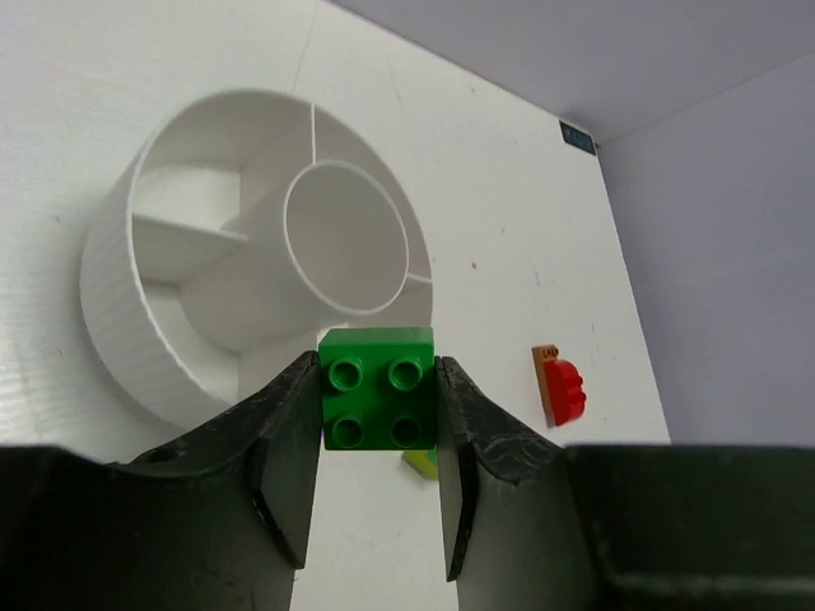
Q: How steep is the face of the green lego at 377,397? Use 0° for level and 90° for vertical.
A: 48°.
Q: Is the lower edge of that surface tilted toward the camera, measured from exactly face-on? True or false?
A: False.
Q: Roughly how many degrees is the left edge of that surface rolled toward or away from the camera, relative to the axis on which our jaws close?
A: 0°.
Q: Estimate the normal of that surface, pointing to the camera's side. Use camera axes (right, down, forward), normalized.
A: [0.01, 0.08, -1.00]
